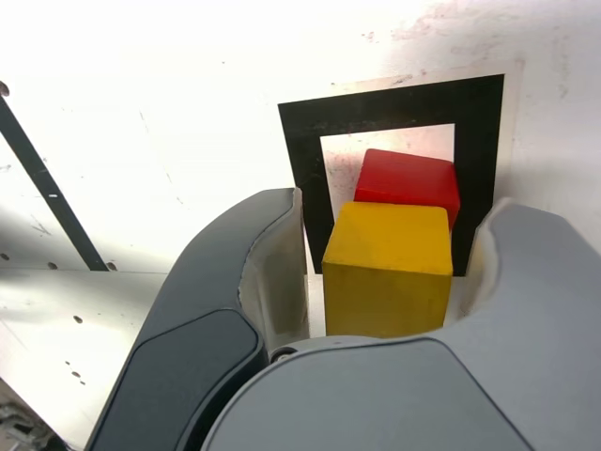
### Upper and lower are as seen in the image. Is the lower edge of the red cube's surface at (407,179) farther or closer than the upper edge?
closer

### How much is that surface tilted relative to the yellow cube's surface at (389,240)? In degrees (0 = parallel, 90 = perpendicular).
7°

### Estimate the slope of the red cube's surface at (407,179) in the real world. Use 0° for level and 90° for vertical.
87°

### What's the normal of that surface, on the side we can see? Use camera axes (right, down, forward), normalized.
x=0.01, y=-0.79, z=-0.61

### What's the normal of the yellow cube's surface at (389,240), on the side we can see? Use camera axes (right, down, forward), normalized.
x=-0.11, y=-0.80, z=-0.59

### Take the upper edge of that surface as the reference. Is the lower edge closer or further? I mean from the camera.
closer

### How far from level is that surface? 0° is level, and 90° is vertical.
87°

